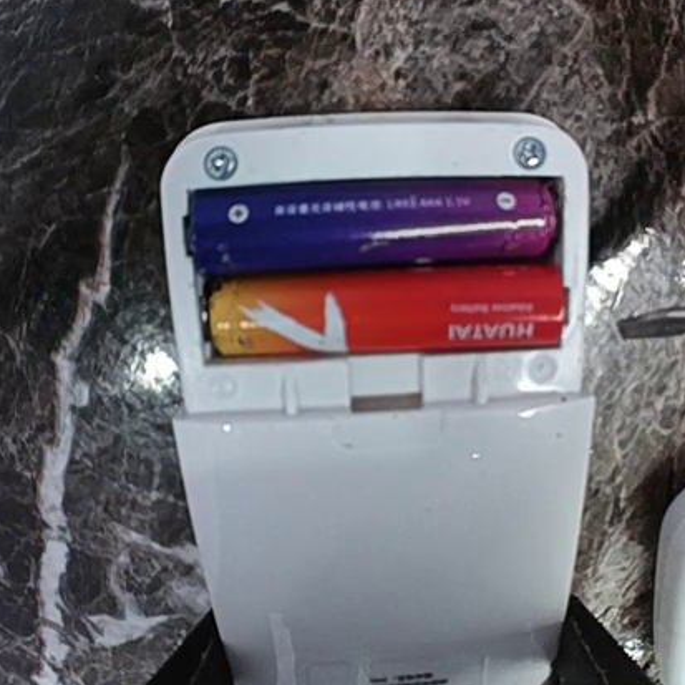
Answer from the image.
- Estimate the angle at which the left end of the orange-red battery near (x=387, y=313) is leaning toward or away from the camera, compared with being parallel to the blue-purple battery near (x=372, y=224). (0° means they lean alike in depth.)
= Away from the camera by 2 degrees.
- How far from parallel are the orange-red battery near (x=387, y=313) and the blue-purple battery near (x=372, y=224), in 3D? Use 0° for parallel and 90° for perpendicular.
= 3 degrees.
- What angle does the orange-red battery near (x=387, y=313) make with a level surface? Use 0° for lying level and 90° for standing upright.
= 1 degree.
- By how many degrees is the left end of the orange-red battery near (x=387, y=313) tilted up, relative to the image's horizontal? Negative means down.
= -2
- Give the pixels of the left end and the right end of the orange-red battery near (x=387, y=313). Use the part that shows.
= (x=209, y=320) and (x=565, y=307)
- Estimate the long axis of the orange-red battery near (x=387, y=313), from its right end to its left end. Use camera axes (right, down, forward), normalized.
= x=-1.00, y=0.04, z=0.04
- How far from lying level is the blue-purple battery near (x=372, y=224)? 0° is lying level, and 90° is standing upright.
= 2 degrees.
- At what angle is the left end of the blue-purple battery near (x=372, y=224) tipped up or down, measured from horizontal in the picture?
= Down by 4 degrees.
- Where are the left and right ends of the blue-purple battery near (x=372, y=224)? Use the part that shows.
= (x=189, y=240) and (x=556, y=216)
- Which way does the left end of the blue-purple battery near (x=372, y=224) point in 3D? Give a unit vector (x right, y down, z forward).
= x=-1.00, y=0.08, z=0.00
